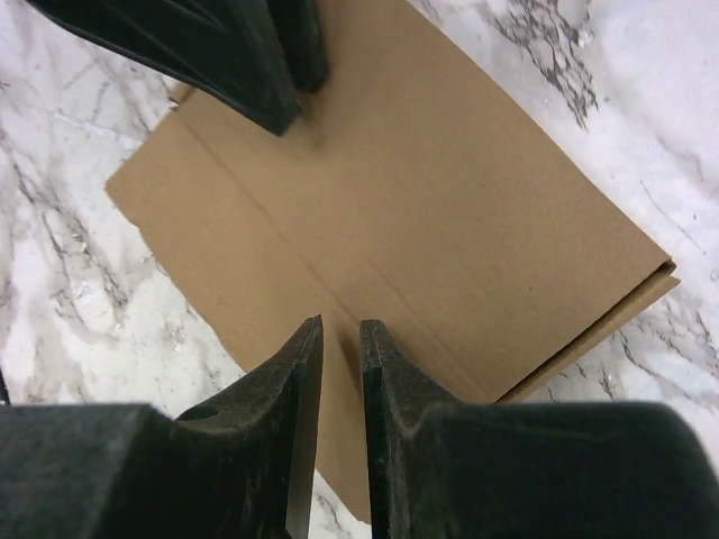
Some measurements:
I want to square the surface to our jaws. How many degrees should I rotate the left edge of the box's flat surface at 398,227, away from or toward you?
turn it toward me by 17 degrees
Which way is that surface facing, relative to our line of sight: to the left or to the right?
left
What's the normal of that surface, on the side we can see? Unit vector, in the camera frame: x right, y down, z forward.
x=-0.28, y=-0.02, z=-0.96
